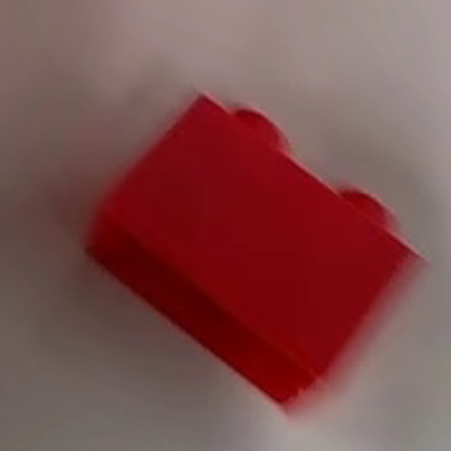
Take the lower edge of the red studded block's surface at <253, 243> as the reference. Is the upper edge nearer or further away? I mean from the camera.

further away

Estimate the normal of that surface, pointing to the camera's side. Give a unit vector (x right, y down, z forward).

x=0.13, y=-0.29, z=-0.95

